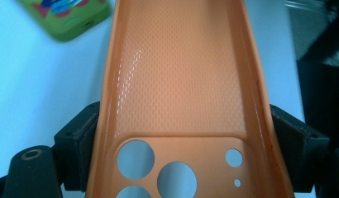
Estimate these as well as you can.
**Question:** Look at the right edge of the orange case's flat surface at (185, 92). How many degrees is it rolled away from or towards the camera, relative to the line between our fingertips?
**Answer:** 0 degrees.

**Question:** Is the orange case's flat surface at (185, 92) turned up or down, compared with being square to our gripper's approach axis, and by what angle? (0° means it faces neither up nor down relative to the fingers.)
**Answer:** Up by 41 degrees.

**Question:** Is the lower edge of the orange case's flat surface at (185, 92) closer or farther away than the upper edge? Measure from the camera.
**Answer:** Closer.

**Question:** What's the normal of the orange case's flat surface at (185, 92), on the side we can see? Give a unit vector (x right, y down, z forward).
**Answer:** [0.04, -0.40, -0.91]

